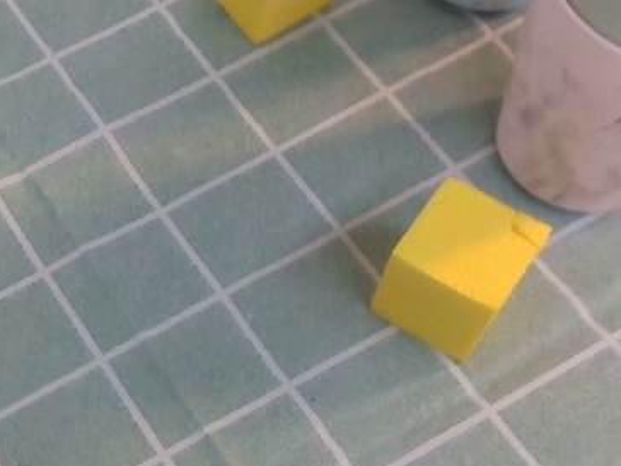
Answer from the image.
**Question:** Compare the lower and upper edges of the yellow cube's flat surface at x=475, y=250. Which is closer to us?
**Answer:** The lower edge.

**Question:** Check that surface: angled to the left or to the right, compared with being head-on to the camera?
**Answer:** To the right.

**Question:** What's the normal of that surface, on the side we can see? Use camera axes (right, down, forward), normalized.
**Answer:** x=0.14, y=-0.54, z=-0.83

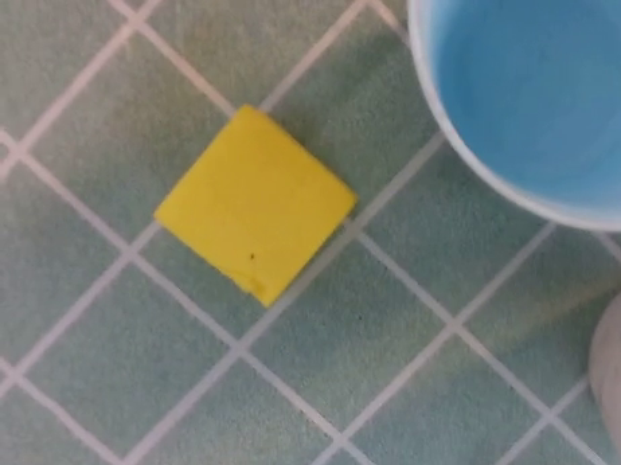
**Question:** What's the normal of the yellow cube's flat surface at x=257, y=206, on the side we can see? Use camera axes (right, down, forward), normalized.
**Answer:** x=-0.07, y=0.01, z=-1.00

